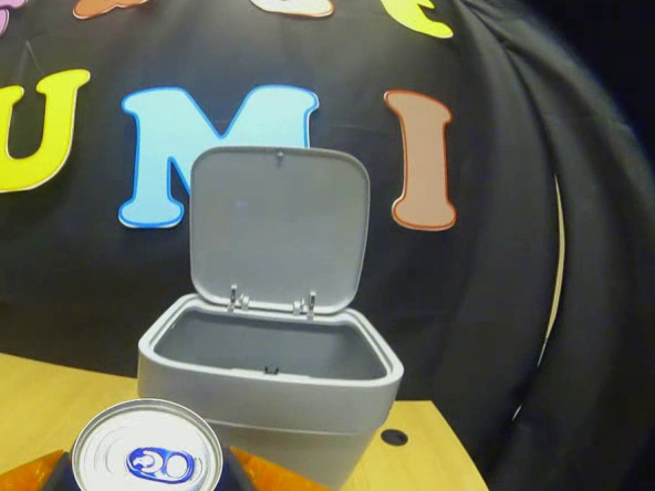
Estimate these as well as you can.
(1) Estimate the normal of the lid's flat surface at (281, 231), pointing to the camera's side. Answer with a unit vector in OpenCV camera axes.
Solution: [0.17, 0.21, -0.96]
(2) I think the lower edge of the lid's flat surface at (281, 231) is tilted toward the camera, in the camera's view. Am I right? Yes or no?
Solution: no
